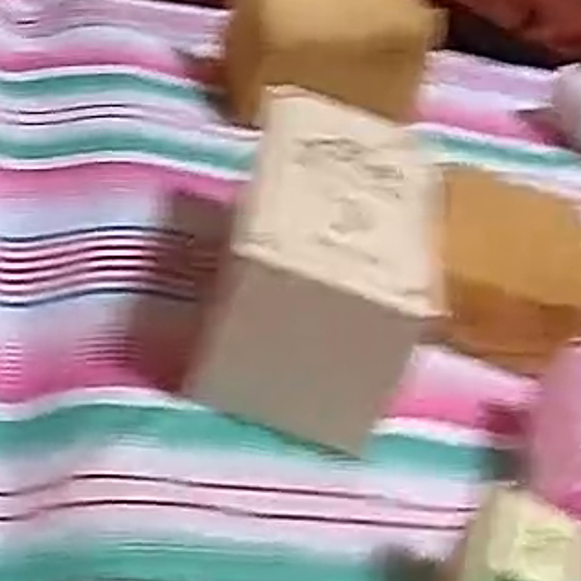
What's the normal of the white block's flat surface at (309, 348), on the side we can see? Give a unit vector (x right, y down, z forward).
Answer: (-0.10, 0.52, -0.85)
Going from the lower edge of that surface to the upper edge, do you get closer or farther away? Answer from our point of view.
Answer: closer
